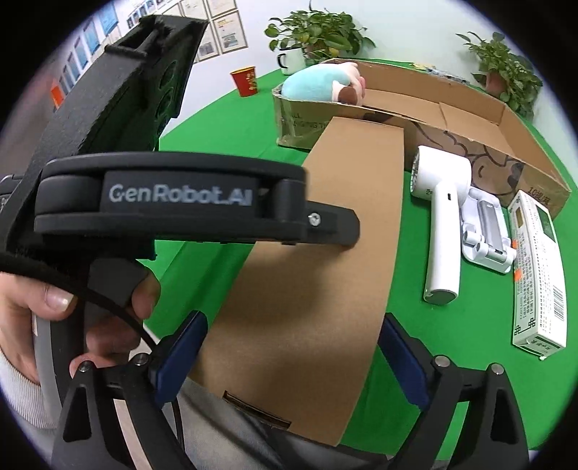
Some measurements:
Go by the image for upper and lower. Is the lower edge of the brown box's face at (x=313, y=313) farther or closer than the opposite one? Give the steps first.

Normal (right, down, forward): x=-0.11, y=-0.59, z=-0.80
Result: Closer.

